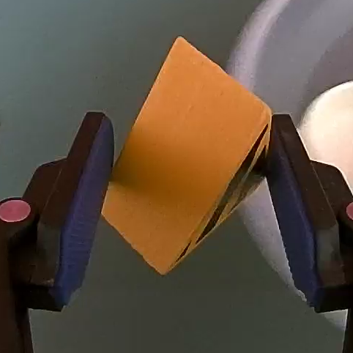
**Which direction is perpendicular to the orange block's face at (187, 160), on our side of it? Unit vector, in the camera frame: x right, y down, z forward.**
(-0.54, 0.29, -0.79)

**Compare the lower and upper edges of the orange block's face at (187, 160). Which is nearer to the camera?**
upper

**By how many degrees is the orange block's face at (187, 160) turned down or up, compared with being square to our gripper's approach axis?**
up by 17 deg

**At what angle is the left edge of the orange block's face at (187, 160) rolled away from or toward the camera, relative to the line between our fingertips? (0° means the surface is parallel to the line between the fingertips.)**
away by 32 deg

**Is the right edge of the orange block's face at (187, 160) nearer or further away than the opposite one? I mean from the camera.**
nearer

